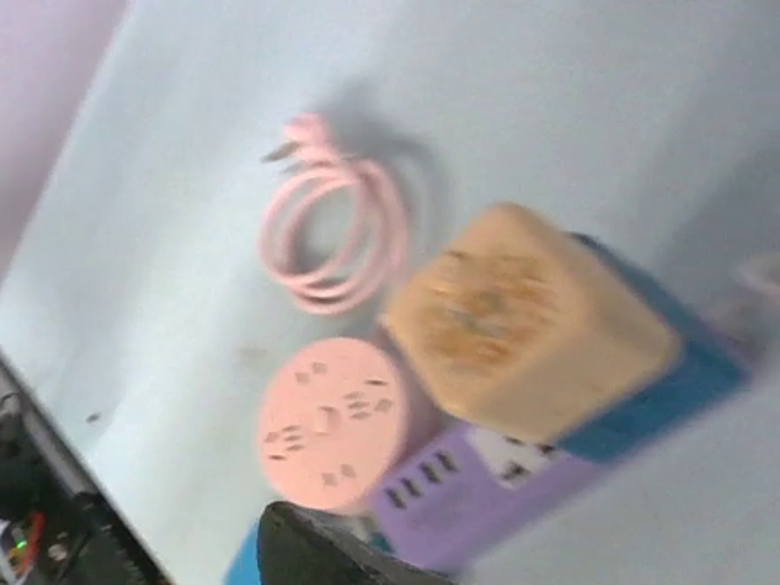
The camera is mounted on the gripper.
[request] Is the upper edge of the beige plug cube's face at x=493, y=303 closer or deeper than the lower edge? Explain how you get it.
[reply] Normal (right, down, forward): x=-0.55, y=-0.30, z=-0.78
Result: Deeper
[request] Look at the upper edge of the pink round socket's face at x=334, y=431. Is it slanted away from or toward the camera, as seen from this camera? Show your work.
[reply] Normal (right, down, forward): x=-0.54, y=-0.30, z=-0.78
Result: Away
